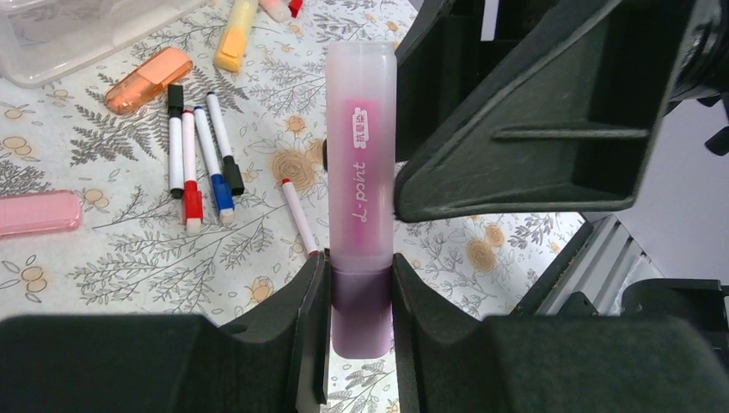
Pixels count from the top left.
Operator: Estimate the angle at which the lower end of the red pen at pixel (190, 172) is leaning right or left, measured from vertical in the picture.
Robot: Right by 4°
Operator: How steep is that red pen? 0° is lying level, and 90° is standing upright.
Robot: 3°
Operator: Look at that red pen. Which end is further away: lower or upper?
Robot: Upper
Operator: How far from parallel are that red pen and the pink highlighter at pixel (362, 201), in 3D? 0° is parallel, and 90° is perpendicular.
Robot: 43°
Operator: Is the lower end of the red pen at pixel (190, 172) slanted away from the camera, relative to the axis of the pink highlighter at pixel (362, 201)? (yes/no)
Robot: No
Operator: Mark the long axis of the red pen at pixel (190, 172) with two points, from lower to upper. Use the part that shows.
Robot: (194, 233) and (186, 109)
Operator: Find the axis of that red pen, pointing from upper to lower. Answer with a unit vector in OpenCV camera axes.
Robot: [0.26, 0.86, -0.43]
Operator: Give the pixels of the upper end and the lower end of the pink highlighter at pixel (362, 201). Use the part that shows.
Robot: (359, 42) and (364, 358)
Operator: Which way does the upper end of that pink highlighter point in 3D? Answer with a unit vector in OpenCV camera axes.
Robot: [-0.01, -0.97, -0.24]
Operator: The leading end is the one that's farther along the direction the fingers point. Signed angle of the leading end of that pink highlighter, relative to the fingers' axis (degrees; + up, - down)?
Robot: 55
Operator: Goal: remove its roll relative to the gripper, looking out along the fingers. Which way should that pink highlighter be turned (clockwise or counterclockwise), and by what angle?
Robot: Turn it clockwise by 1°
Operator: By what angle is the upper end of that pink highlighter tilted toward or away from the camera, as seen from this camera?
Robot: Toward by 16°
